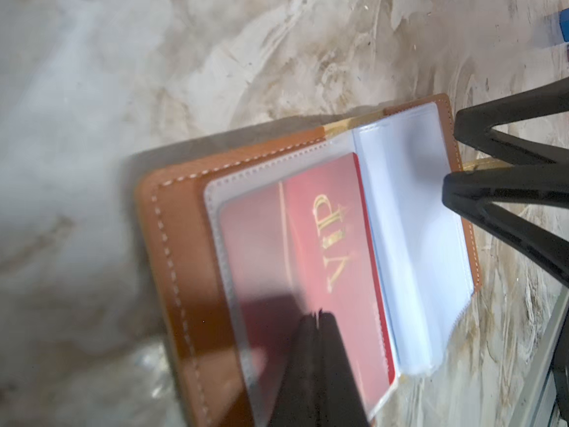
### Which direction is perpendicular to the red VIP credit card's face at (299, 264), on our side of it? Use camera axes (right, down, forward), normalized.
x=0.60, y=0.08, z=-0.79

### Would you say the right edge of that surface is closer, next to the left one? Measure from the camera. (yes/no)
No.

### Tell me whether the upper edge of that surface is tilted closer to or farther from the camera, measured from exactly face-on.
Closer.

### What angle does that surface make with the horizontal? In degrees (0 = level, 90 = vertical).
1°.

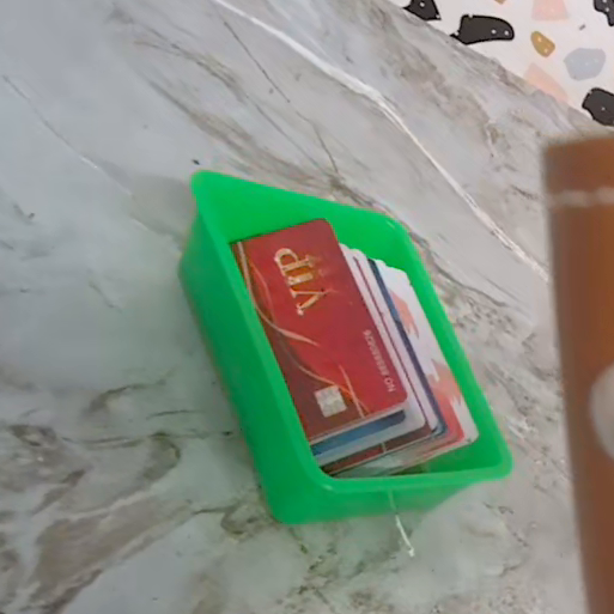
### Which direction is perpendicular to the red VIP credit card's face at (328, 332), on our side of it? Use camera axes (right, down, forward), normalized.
x=-0.15, y=-0.53, z=-0.83

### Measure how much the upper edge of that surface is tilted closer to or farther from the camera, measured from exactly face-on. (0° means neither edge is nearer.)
Farther by 31°.

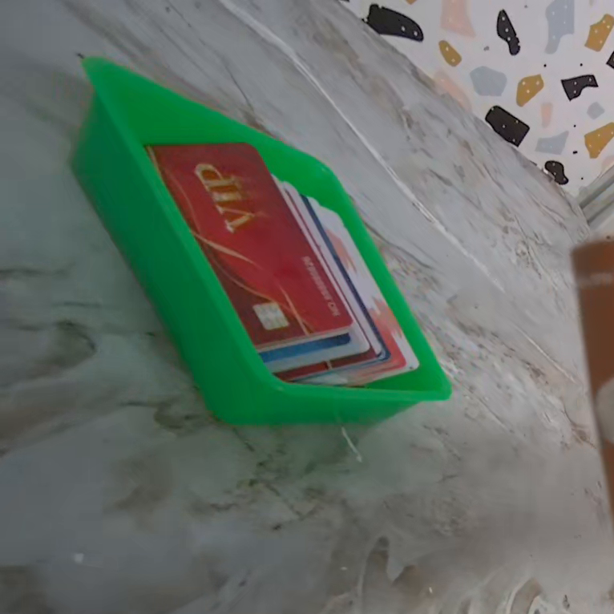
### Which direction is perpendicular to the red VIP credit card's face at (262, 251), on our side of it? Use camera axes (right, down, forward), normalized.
x=-0.02, y=-0.52, z=-0.85

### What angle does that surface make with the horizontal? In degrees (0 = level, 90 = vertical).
37°.

